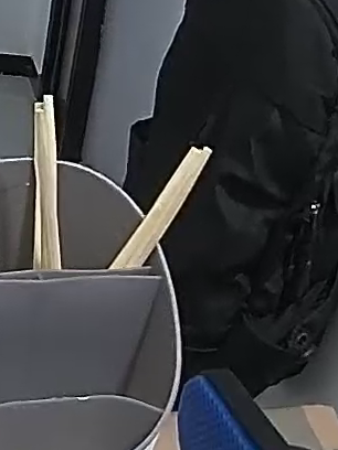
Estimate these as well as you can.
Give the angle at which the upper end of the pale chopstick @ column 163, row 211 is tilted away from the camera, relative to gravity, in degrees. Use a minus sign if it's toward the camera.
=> 7
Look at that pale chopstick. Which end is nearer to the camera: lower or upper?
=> Upper
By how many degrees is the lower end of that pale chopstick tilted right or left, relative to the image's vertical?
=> Left by 33°
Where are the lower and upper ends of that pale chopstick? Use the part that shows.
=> column 119, row 275 and column 205, row 145
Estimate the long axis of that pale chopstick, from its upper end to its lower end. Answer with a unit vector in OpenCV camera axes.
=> [-0.54, 0.79, 0.28]
